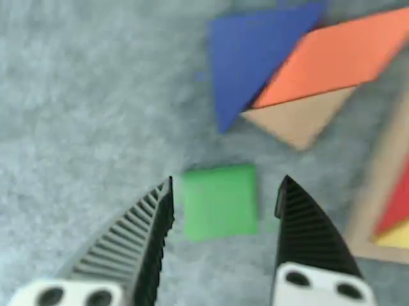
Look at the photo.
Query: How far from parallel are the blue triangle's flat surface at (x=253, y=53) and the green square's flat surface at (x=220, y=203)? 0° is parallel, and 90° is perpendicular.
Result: 1 deg
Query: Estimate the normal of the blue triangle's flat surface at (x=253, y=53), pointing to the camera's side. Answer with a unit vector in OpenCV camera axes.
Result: x=0.01, y=0.31, z=-0.95
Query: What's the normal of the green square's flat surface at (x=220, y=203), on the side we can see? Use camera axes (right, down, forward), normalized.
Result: x=0.03, y=0.30, z=-0.95
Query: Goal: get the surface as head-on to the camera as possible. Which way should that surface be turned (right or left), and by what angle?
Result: Turn it 5 deg left
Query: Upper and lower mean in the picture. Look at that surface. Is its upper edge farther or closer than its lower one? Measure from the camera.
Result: Closer
